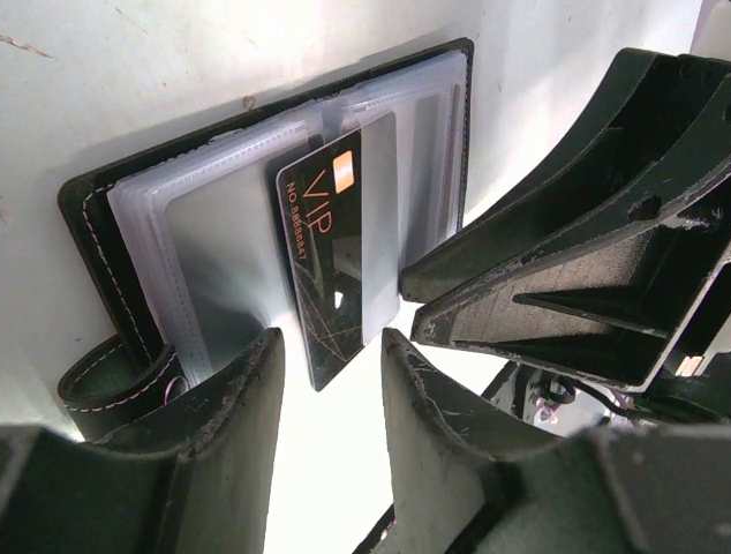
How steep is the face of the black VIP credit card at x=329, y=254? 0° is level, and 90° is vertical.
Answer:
2 degrees
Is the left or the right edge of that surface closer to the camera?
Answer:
the left edge
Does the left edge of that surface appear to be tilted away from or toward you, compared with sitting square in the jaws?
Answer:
toward me
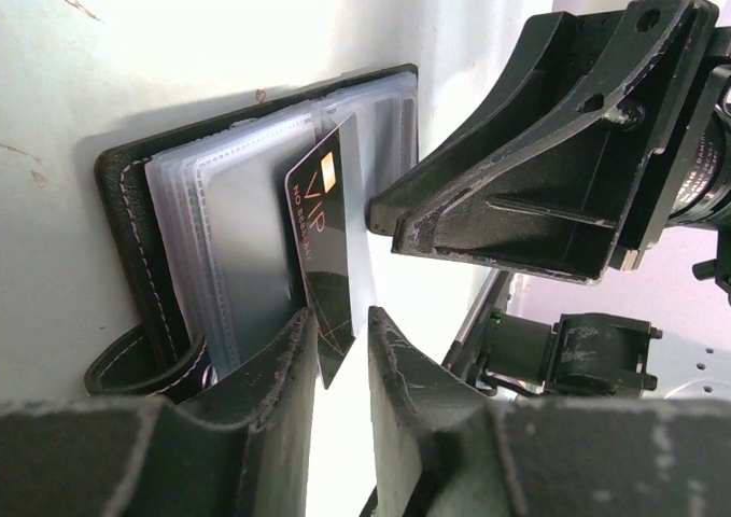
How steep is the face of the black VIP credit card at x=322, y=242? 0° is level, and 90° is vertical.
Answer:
3 degrees
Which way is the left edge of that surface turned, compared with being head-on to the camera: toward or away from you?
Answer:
toward me
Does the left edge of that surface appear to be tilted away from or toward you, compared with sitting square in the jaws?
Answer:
toward me
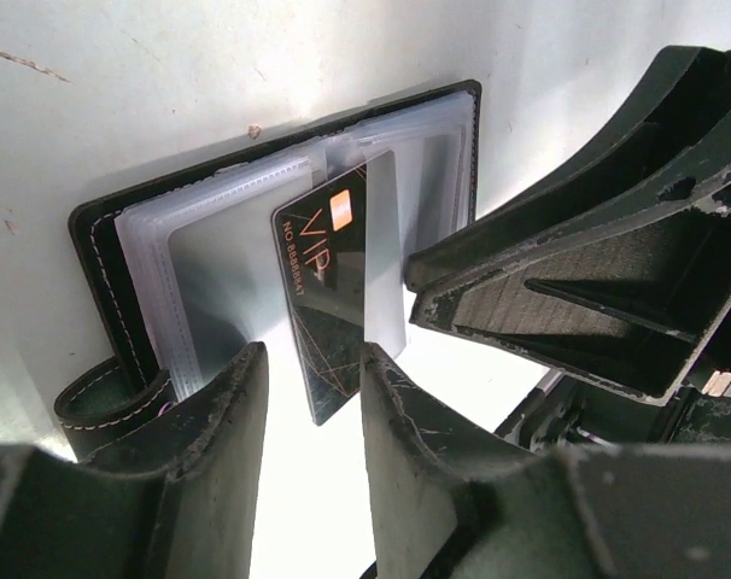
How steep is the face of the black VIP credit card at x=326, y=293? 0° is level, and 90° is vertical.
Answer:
3 degrees
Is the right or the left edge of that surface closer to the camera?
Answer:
the left edge
